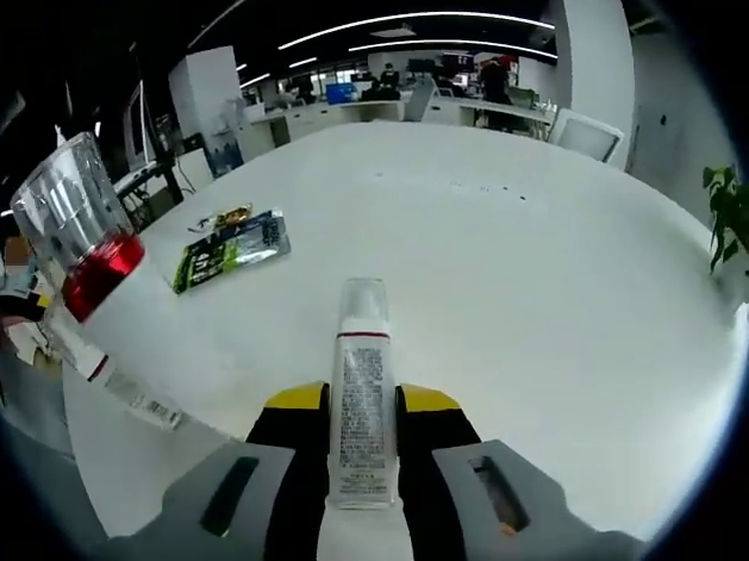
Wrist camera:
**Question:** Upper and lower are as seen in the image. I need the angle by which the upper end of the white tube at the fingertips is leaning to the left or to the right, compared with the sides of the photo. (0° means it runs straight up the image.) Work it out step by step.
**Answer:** Ends: upper <362, 279>; lower <362, 508>
Result: 0 degrees.

